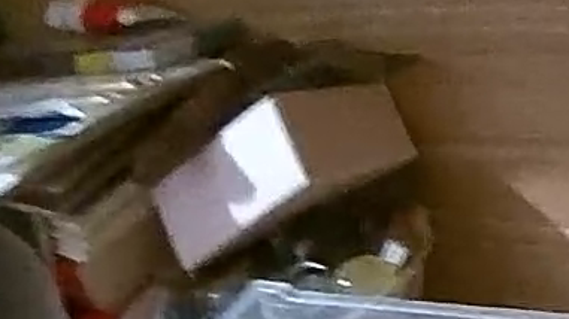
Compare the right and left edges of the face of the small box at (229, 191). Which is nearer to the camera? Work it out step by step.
Normal (right, down, forward): x=-0.60, y=0.19, z=-0.78
Result: right
